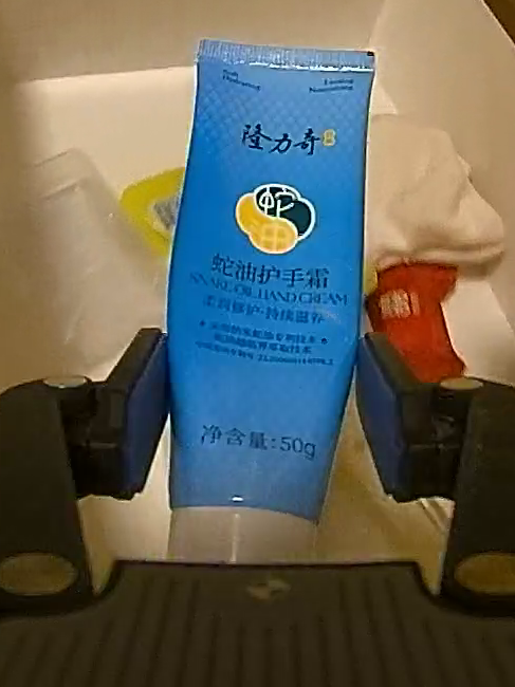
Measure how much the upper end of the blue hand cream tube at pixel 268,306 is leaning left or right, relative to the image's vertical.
6 degrees right.
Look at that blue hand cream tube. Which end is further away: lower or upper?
The upper end.
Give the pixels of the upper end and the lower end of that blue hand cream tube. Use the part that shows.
295,45 and 240,565
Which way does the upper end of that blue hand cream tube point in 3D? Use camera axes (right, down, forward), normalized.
(0.10, -0.95, 0.30)
